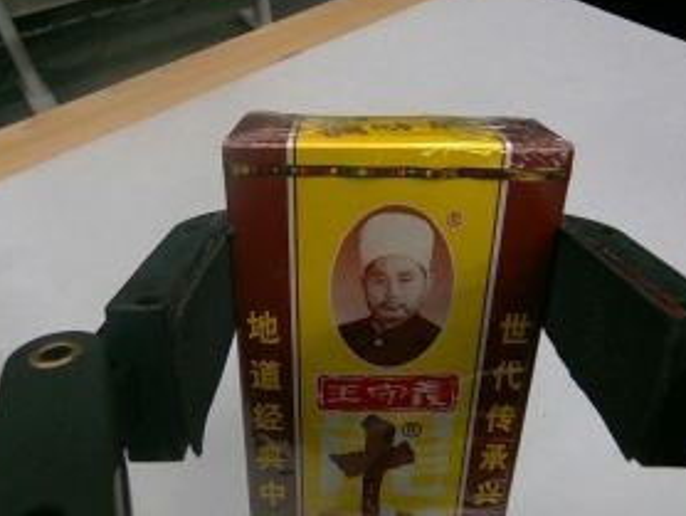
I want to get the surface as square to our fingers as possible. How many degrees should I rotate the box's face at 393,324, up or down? turn it 3 degrees up
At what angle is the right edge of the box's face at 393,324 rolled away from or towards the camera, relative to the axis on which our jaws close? 0 degrees
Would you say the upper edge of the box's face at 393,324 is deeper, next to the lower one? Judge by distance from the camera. nope
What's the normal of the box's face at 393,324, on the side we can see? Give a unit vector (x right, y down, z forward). [0.00, 0.41, -0.91]
